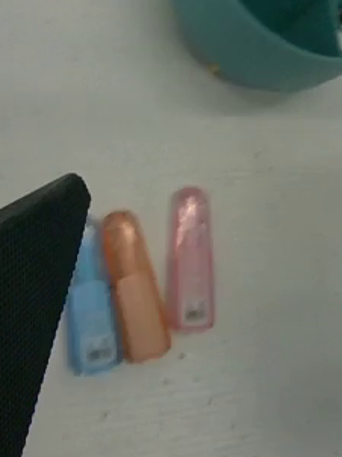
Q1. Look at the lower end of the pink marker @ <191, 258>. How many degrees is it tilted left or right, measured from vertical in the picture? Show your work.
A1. Ends: lower <193, 331>; upper <189, 188>
Result: 2 degrees right

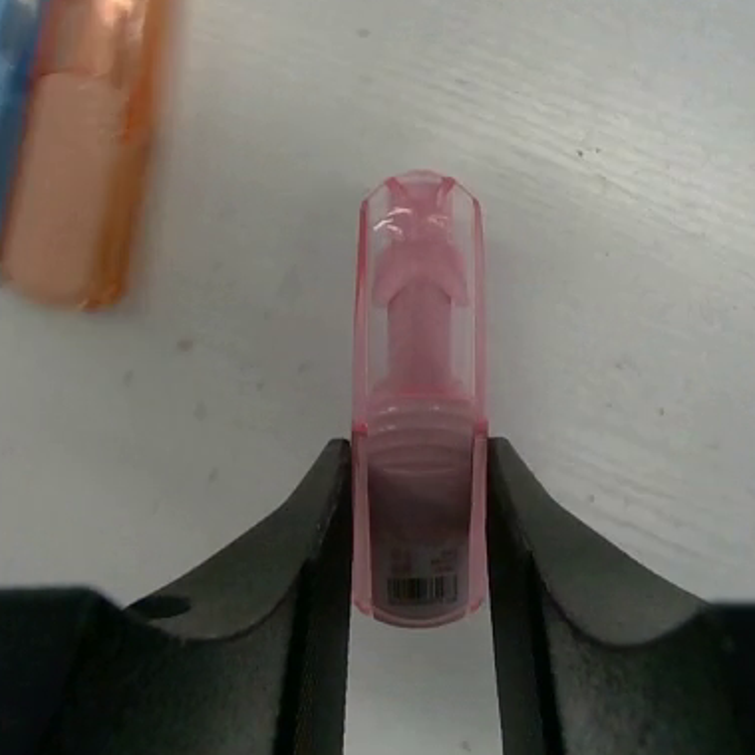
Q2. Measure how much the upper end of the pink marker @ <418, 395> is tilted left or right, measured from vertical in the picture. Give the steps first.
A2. Ends: upper <425, 171>; lower <410, 626>
Result: 2 degrees right

